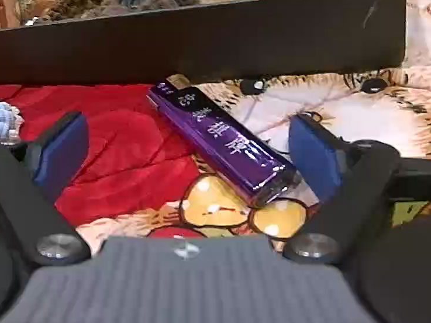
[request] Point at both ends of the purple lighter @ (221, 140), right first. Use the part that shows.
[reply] (282, 199) and (160, 79)
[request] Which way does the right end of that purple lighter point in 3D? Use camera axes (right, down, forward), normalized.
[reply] [0.54, 0.57, -0.62]
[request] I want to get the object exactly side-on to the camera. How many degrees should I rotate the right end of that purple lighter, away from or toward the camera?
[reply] Turn it away from the camera by 42 degrees.
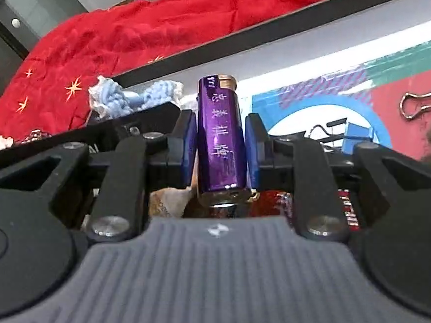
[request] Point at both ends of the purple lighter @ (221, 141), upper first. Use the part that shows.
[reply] (216, 75) and (226, 206)
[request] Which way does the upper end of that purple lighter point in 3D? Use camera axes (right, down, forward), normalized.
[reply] [-0.05, -0.87, 0.49]
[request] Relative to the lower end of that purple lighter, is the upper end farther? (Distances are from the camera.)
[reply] Yes.
